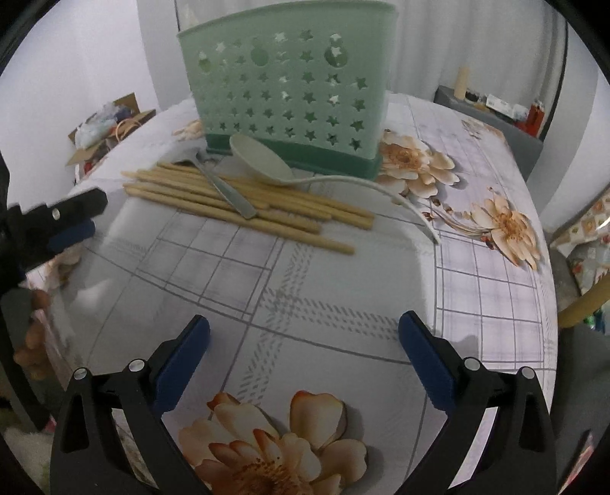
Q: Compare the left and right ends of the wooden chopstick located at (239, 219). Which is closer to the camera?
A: Right.
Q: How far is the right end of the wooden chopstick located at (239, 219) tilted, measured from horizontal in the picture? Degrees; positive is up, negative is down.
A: -15
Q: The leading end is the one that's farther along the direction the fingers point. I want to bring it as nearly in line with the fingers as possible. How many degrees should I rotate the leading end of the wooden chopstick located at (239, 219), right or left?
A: Turn it 71 degrees right.
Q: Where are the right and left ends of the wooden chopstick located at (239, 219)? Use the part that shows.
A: (354, 252) and (124, 190)
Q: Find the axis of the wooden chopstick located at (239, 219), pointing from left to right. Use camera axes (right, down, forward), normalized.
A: [0.93, 0.27, -0.24]
